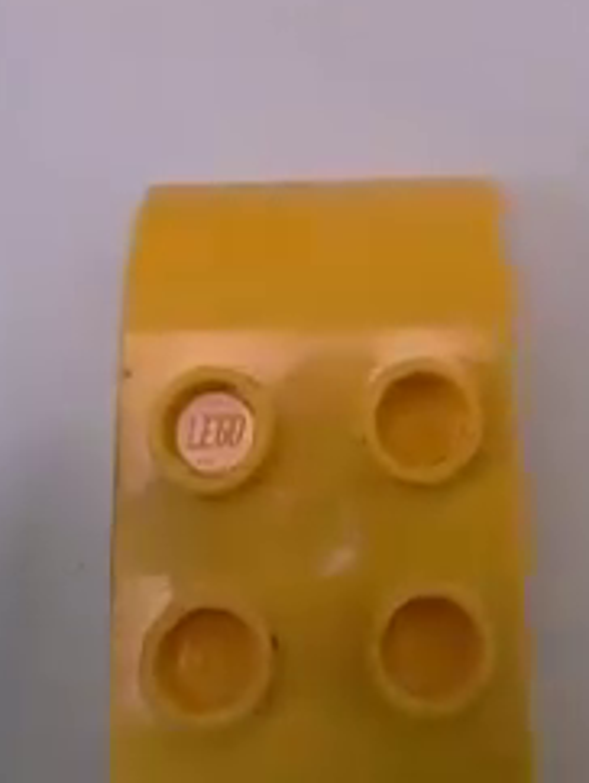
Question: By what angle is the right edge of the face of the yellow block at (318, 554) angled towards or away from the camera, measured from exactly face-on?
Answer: towards by 1 degree

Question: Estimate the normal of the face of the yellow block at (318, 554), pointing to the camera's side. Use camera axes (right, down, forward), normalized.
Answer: (-0.05, 0.01, -1.00)

